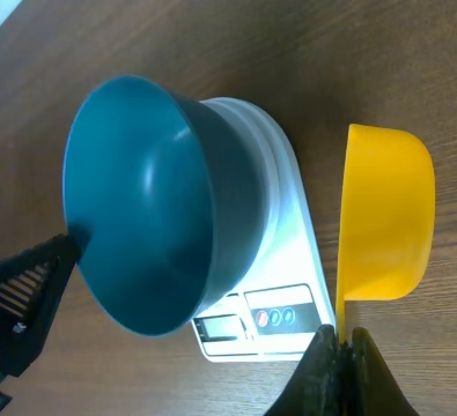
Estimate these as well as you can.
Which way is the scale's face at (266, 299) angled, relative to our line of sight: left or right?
Left.
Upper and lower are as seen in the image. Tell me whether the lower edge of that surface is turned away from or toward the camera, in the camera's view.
Away.
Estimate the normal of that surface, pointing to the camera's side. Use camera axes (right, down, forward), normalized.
[-0.71, 0.17, -0.69]
